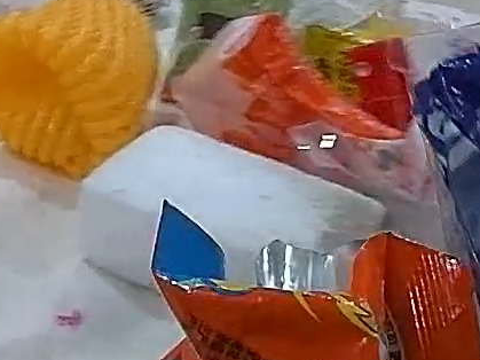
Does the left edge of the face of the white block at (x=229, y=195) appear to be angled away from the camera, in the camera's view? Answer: Nope.
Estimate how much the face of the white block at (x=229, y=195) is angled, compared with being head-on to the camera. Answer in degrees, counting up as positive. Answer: 54
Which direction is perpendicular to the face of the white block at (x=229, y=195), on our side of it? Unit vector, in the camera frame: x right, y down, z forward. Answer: x=0.12, y=-0.82, z=-0.56
